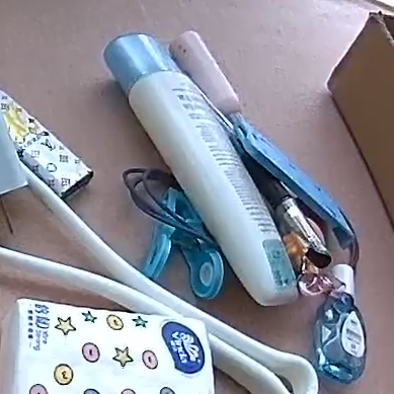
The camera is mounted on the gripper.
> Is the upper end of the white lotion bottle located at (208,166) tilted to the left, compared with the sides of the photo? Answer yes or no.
Yes.
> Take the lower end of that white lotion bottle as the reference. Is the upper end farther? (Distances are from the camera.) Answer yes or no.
Yes.
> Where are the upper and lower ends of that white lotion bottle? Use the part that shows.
(120,34) and (282,306)
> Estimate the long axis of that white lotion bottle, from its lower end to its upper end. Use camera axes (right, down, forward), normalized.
x=-0.47, y=-0.81, z=0.36
